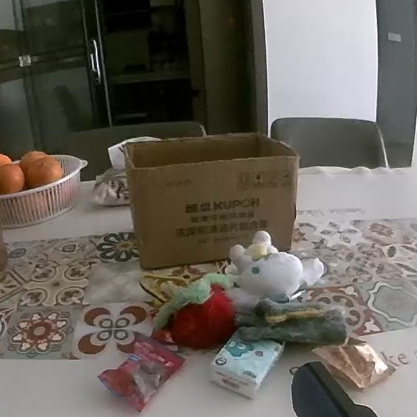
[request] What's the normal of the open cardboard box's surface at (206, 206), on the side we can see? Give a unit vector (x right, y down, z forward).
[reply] x=0.25, y=0.39, z=-0.88
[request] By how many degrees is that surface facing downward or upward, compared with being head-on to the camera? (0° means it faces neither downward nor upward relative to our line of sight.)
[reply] downward by 24°
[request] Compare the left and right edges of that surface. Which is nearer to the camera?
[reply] the left edge
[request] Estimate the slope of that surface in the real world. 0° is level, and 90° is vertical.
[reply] 90°
